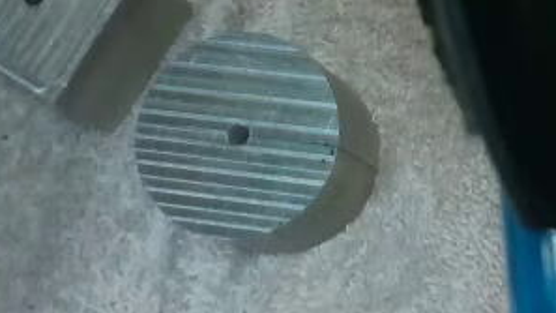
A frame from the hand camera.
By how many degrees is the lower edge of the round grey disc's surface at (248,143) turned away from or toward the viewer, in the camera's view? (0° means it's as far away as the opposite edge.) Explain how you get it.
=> Normal (right, down, forward): [-0.37, -0.17, -0.92]
Result: 11° toward the viewer
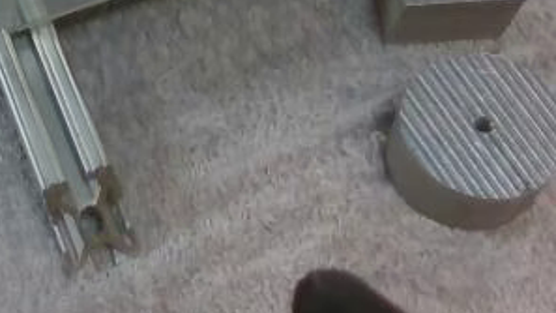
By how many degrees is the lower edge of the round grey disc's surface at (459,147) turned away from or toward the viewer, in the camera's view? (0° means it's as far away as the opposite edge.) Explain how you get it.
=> Normal (right, down, forward): [0.11, -0.34, -0.93]
Result: 21° toward the viewer
